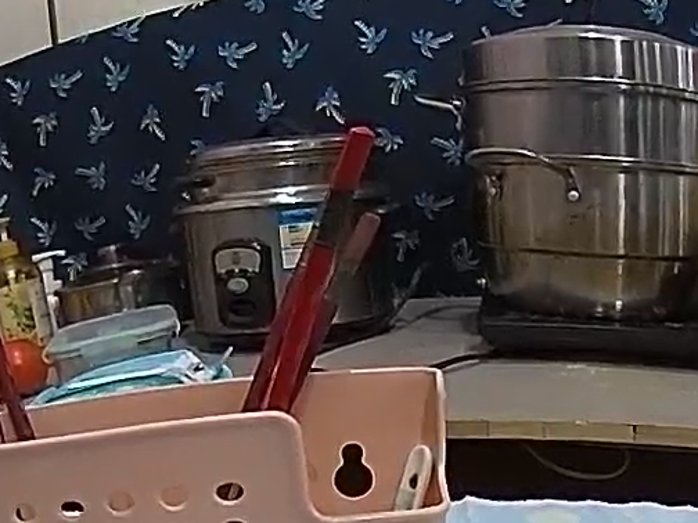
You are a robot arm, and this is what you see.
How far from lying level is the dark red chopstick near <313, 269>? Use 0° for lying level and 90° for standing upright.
64 deg
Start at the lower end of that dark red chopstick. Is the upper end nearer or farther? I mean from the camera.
nearer
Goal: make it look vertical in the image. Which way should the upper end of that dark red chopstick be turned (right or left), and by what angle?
turn it left by 21 deg
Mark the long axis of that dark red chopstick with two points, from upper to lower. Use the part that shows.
<371, 128> and <260, 414>
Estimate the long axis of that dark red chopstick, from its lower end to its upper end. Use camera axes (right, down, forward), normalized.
[0.33, -0.89, -0.30]
